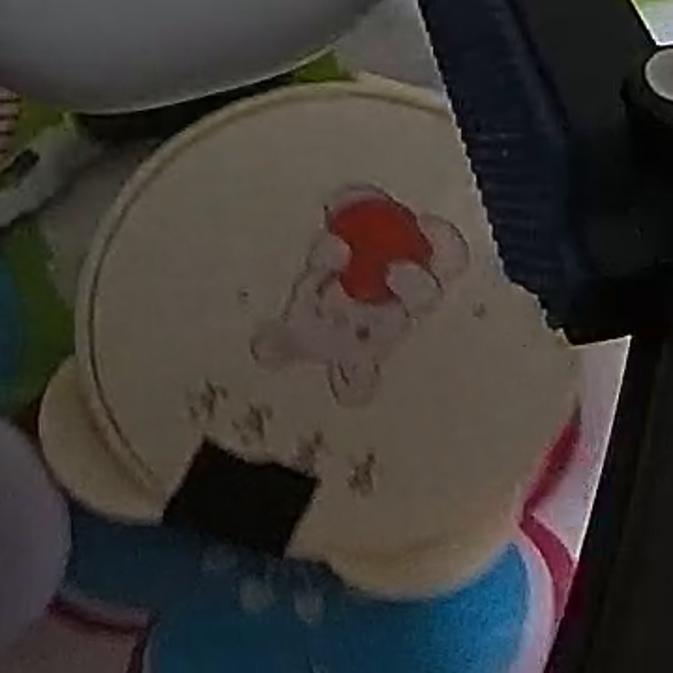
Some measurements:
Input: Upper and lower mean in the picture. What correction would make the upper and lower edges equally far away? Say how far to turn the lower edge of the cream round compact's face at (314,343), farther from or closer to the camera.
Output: turn it 4° farther from the camera
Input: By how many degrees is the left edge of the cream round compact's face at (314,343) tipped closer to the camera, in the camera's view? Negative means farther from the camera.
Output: 4
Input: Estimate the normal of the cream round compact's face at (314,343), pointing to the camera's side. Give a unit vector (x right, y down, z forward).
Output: [0.09, -0.08, -0.99]
